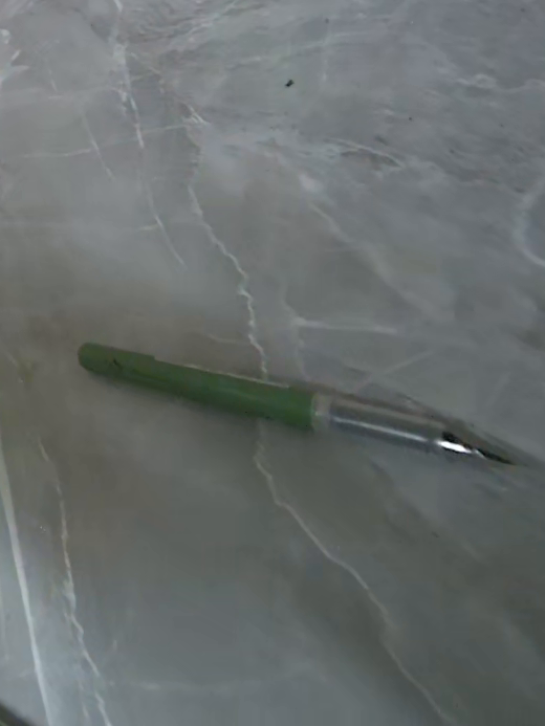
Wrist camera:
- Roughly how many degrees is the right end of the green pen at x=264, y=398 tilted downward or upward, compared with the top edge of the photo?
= 12 degrees down
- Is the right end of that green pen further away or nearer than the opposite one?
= nearer
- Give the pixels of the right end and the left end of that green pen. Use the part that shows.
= x=511, y=452 and x=79, y=357
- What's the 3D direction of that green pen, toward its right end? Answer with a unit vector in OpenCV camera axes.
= (0.95, 0.09, -0.29)
